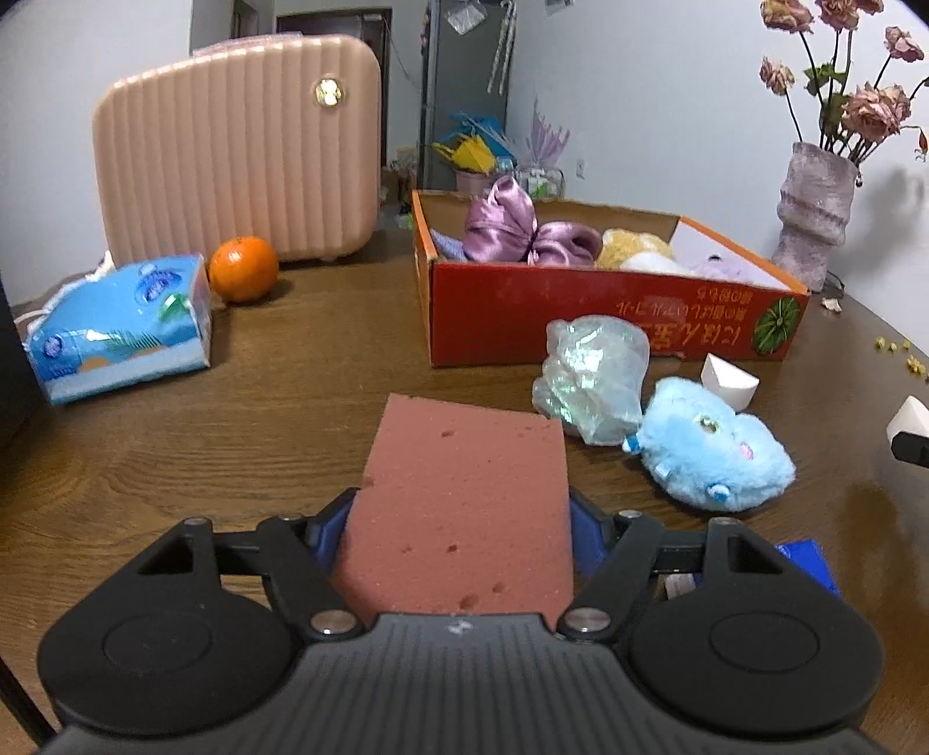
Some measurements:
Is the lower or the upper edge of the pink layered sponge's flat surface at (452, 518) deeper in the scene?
The upper edge
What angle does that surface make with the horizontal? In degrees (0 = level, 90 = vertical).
5°
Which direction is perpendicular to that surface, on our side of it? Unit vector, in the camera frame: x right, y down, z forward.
[0.09, -0.78, -0.62]
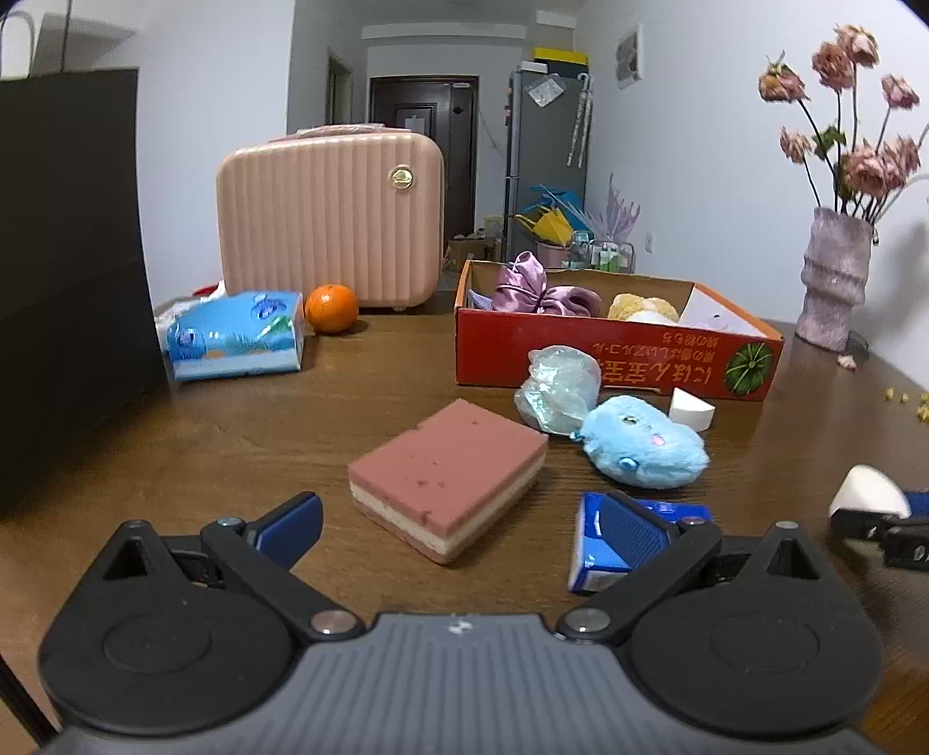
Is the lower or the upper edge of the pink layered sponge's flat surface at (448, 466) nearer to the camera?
The lower edge
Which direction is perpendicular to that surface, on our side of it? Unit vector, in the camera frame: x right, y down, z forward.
[0.04, -0.89, -0.45]
